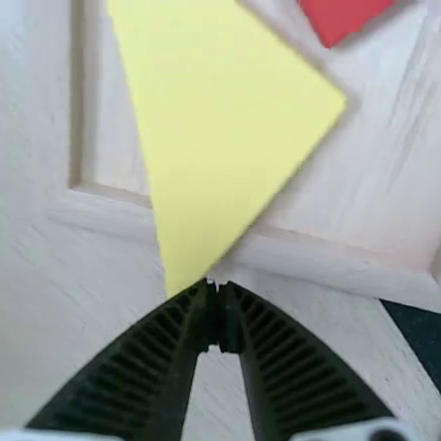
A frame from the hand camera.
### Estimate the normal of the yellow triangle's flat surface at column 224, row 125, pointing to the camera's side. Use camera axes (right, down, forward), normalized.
x=-0.11, y=0.42, z=-0.90

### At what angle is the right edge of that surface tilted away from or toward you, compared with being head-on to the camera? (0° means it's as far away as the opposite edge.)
Toward me by 6°

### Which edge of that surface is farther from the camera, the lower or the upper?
The lower edge

